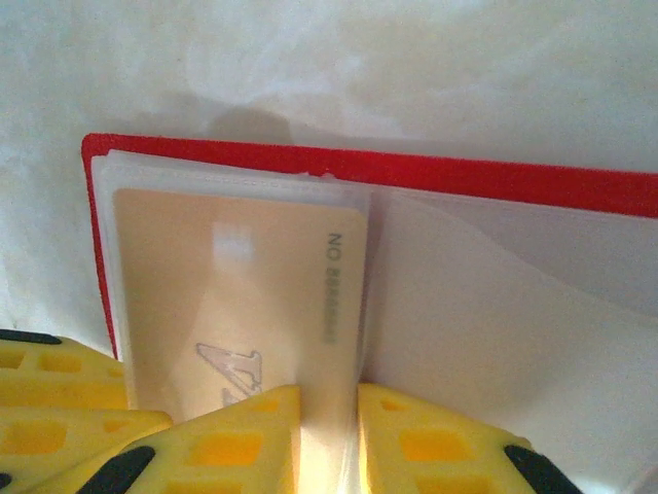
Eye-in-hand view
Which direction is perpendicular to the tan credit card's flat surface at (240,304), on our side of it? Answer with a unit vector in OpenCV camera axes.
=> (-0.30, 0.26, -0.92)
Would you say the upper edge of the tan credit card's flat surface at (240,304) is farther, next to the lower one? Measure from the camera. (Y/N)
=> N
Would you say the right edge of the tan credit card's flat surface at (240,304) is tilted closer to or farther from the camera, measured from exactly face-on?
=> Closer.
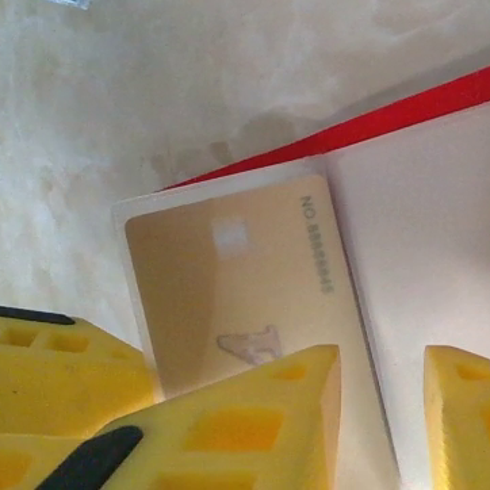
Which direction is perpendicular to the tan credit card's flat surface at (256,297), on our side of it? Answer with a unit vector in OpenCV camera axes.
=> (-0.36, 0.10, -0.93)
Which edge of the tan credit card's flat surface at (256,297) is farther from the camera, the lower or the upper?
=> Lower.
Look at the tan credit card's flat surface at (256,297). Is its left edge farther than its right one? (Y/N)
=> Y
